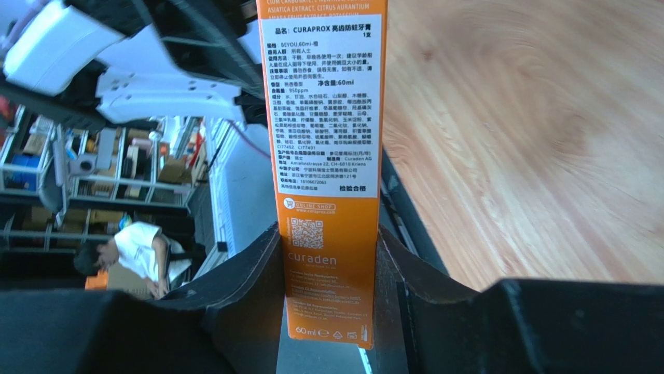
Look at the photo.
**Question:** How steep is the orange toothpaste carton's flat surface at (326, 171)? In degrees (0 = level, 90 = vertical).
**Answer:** 54 degrees

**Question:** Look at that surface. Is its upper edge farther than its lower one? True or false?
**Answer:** false

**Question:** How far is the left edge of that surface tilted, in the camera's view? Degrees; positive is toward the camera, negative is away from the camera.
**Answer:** -9

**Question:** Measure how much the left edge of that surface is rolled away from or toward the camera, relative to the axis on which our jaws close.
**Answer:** 8 degrees away

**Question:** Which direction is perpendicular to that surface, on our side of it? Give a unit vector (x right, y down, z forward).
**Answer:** [-0.14, 0.38, -0.91]

